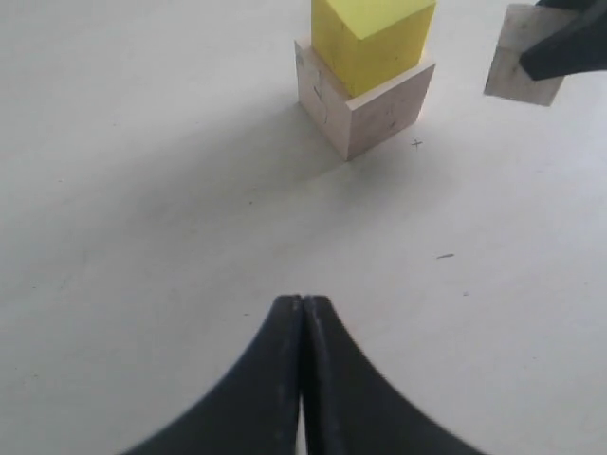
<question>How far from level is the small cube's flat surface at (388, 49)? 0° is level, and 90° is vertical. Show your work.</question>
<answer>Normal (right, down, forward): (0.48, 0.81, -0.34)
Up: (-0.04, -0.37, -0.93)
Result: 90 degrees</answer>
